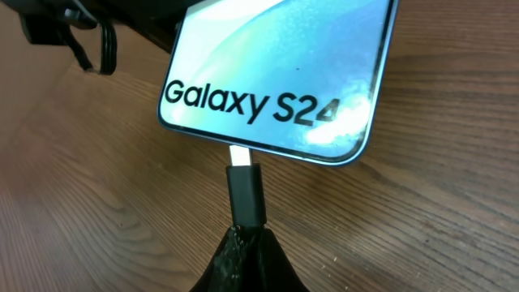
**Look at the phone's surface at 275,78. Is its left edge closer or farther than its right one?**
farther

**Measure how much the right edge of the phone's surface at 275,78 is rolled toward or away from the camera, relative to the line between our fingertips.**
toward by 21 degrees

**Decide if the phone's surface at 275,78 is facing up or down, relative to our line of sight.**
up

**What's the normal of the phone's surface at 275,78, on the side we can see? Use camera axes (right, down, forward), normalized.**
x=-0.36, y=-0.16, z=-0.92

